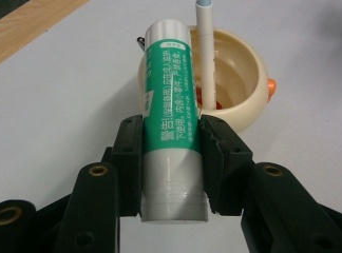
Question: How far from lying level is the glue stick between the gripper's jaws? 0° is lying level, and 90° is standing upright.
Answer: 0°

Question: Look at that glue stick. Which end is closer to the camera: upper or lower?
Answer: Lower

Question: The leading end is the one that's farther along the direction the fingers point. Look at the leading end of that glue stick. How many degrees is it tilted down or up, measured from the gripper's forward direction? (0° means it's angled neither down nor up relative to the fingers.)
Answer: 46° up

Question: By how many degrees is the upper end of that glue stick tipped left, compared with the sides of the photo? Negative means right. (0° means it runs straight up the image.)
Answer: 3

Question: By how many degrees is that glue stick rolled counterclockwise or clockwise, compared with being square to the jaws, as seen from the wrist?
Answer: 1° counterclockwise

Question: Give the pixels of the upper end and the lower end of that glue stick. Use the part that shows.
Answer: (164, 19) and (174, 221)

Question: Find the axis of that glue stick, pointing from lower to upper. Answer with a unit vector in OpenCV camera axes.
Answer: x=-0.05, y=-0.90, z=0.43

